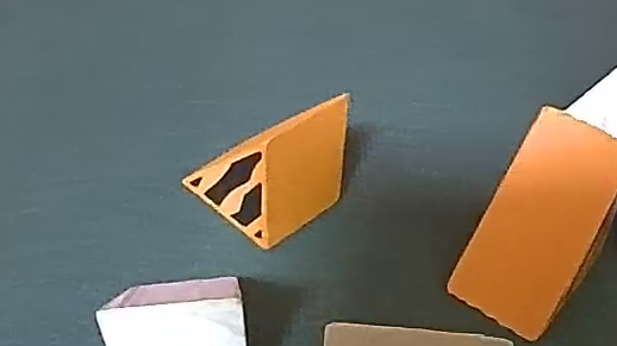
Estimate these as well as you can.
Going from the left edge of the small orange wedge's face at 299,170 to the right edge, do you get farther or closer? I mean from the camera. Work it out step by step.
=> Normal (right, down, forward): (0.68, 0.51, -0.53)
Result: Farther.
